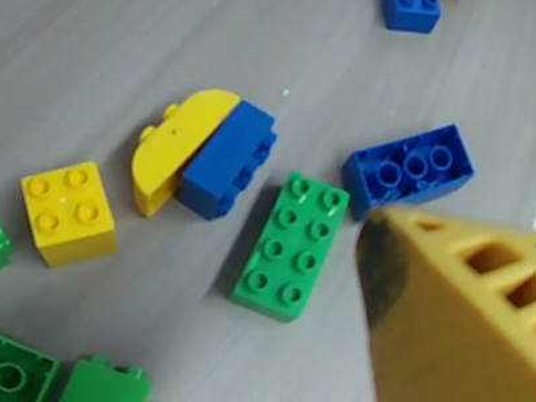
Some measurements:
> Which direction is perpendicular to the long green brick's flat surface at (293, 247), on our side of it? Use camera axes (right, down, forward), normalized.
(0.17, -0.35, -0.92)
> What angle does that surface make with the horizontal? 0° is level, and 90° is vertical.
1 degree
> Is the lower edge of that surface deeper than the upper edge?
no
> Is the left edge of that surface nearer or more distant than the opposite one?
nearer
